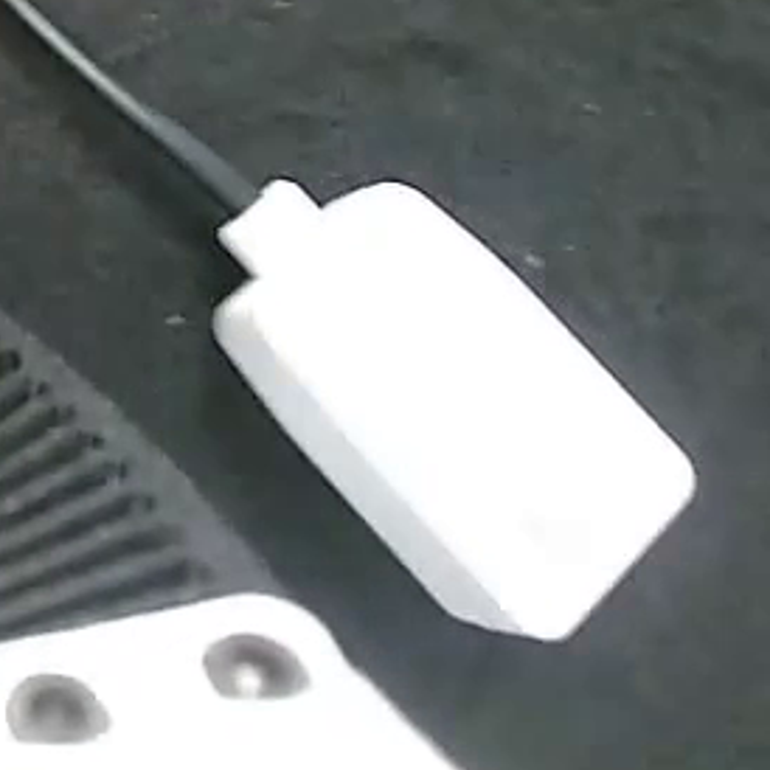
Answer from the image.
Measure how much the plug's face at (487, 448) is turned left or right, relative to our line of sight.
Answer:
Right by 29°
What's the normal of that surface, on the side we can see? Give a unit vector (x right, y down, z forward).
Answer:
[0.43, -0.10, -0.90]
